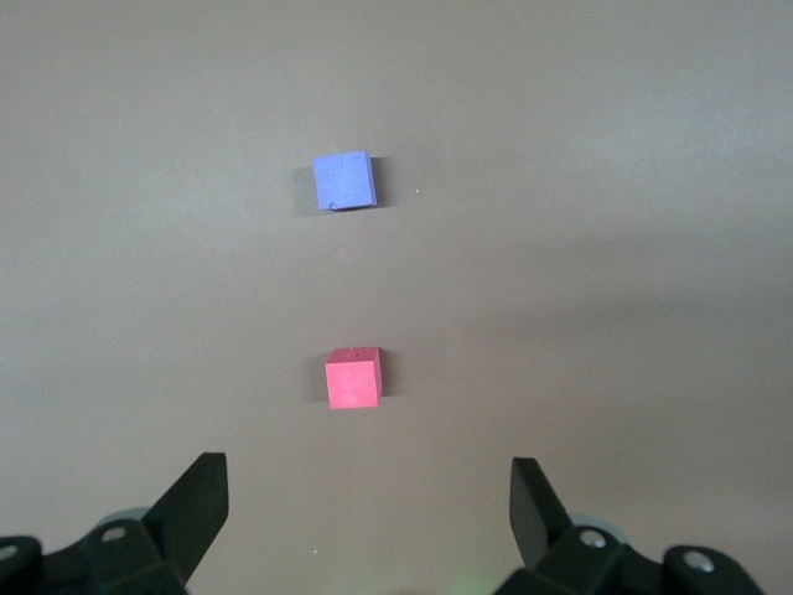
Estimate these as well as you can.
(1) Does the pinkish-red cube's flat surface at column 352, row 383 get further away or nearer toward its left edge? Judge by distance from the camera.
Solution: further away
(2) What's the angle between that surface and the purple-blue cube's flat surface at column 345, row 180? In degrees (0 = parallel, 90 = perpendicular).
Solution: 3 degrees
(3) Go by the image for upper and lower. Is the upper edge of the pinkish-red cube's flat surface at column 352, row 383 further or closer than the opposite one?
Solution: closer
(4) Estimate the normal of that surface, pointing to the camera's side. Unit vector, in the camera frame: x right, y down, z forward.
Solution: [-0.08, 0.20, -0.98]
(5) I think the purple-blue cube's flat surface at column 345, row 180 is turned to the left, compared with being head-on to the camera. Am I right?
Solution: yes
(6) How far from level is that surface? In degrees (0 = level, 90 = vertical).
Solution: 3 degrees
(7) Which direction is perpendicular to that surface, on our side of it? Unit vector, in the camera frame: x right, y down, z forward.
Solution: [-0.08, 0.14, -0.99]
